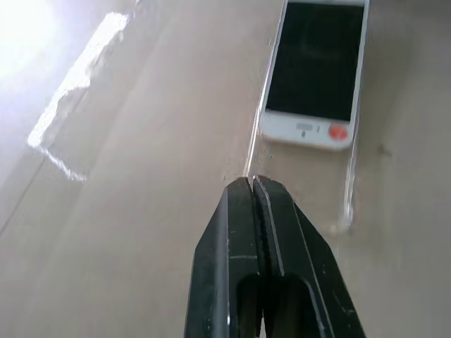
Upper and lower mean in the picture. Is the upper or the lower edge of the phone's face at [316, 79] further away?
Upper.
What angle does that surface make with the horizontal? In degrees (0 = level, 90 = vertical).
7°.
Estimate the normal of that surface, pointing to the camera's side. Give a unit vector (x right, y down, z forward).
[-0.16, -0.33, -0.93]
